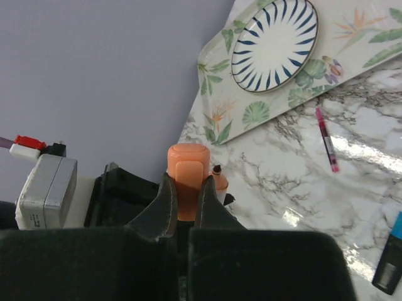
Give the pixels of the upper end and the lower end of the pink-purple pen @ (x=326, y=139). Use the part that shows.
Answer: (x=317, y=108) and (x=336, y=172)
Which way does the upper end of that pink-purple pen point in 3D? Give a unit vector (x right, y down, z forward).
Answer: x=-0.09, y=-0.93, z=0.36
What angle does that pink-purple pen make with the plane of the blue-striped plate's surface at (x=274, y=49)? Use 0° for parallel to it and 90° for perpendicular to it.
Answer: 0°
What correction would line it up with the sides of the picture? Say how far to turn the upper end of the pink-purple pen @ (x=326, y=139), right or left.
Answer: turn it right by 17°
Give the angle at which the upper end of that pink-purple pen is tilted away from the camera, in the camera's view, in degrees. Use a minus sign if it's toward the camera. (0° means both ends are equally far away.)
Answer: 19
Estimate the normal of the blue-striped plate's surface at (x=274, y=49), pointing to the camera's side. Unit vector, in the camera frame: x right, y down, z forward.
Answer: x=-0.74, y=-0.18, z=-0.65
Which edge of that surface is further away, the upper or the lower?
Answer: the upper edge
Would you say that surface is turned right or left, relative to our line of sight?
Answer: left
